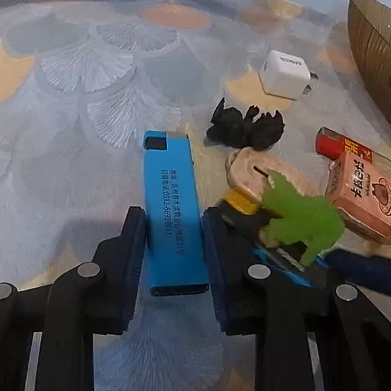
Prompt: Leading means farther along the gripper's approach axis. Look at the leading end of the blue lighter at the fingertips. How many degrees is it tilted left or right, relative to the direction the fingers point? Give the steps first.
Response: Ends: upper x=167, y=129; lower x=176, y=295
Axis, lower to upper (right, down, forward): (-0.09, -0.88, 0.46)
Fingers: (-0.09, -0.44, 0.89)
Result: Left by 3°

